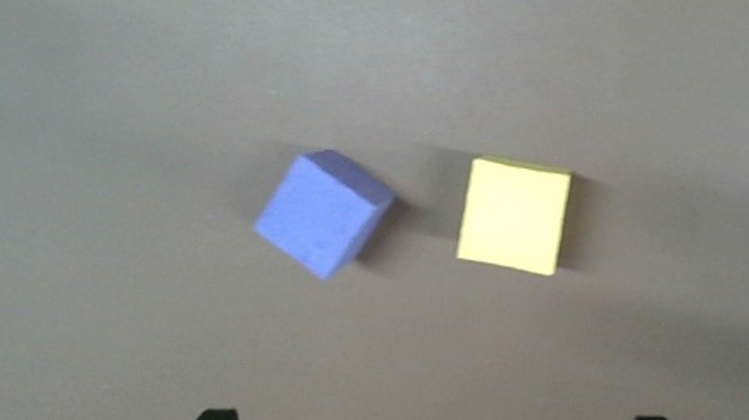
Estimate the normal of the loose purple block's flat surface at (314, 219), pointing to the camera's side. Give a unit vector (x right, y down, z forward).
(-0.30, 0.12, -0.95)
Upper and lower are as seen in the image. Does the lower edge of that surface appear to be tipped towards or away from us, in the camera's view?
away from us
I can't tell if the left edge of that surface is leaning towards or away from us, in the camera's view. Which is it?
away from us
